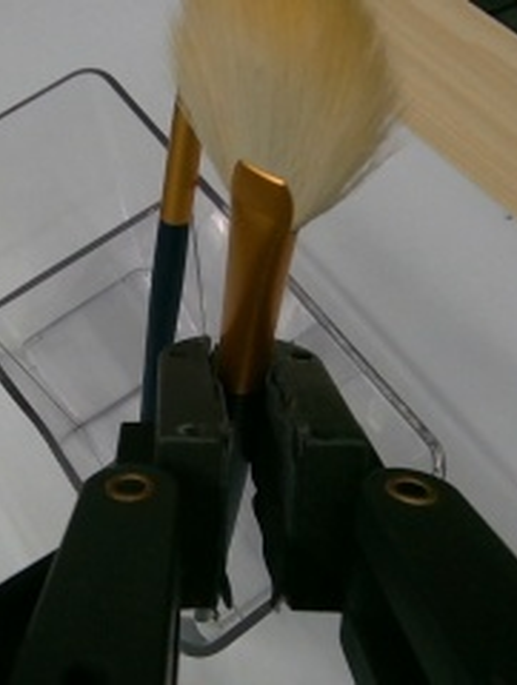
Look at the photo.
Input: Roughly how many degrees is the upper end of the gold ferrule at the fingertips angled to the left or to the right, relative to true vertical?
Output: To the right by 5 deg.
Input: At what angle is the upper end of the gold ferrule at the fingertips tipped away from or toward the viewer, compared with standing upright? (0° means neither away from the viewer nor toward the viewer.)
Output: Away from the viewer by 37 deg.
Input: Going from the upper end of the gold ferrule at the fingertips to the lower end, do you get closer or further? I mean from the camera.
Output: Further.
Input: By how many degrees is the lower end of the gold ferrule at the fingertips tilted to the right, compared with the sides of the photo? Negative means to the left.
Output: -6
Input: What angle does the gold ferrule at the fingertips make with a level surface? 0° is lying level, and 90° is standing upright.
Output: 53 deg.
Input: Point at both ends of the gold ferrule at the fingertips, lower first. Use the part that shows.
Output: (x=243, y=393) and (x=268, y=162)
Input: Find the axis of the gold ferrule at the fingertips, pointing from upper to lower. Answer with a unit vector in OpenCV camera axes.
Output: (-0.10, 0.86, 0.50)
